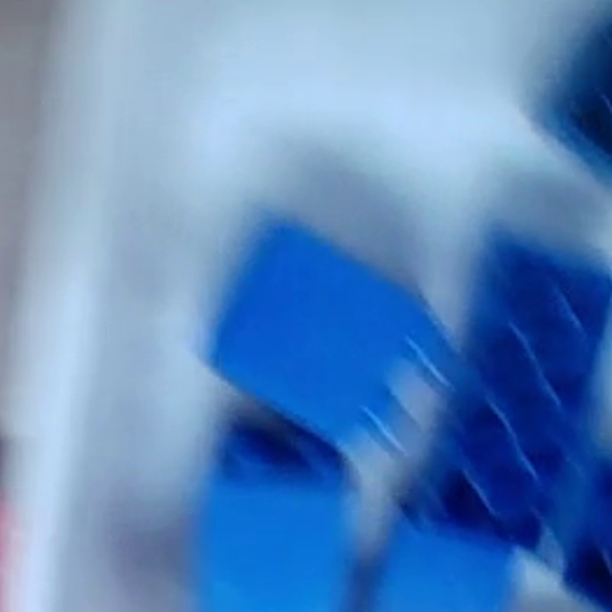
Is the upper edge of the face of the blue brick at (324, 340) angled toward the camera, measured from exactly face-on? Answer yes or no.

yes

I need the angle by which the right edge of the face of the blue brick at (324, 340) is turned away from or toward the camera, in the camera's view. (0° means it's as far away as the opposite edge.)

away from the camera by 4 degrees

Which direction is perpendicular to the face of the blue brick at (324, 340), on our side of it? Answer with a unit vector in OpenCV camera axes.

[0.05, 0.12, -0.99]

